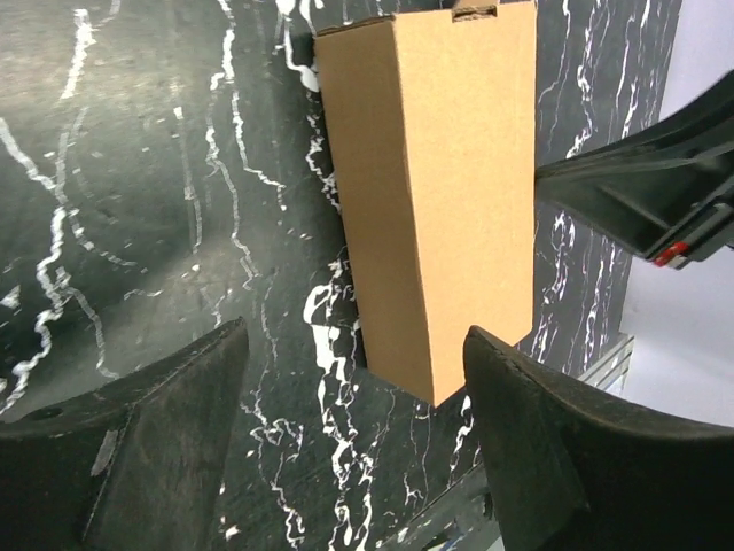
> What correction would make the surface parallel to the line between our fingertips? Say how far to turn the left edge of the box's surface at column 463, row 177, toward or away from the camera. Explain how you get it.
Normal (right, down, forward): (0.67, 0.23, -0.71)
Line between the fingertips: (1.00, 0.00, 0.01)
Result: Turn it away from the camera by 41°.
